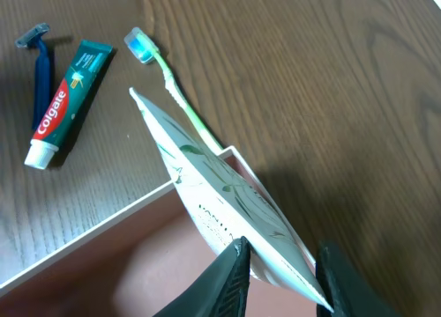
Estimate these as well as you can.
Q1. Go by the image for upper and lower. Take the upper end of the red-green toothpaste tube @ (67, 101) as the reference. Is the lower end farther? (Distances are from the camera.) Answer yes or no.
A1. no

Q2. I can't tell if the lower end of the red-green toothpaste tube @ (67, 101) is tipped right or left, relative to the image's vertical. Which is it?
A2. left

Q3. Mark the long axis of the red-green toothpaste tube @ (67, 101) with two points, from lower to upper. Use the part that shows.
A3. (34, 167) and (98, 39)

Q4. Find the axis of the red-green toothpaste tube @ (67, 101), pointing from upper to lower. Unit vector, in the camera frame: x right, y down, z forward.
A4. x=-0.21, y=0.92, z=-0.34

